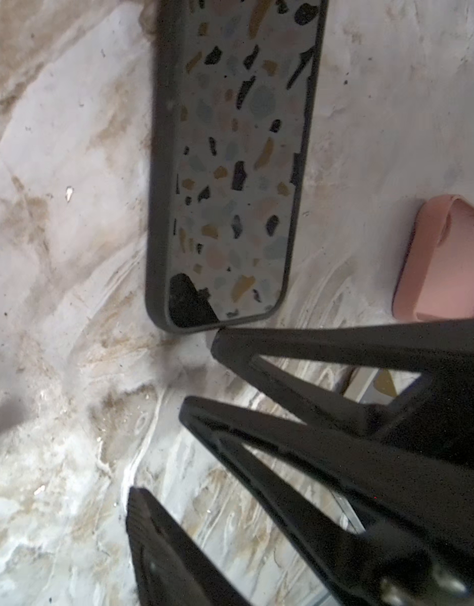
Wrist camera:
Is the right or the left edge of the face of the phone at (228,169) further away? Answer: The right edge
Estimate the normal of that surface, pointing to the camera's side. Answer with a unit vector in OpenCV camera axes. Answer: x=0.80, y=0.18, z=-0.57
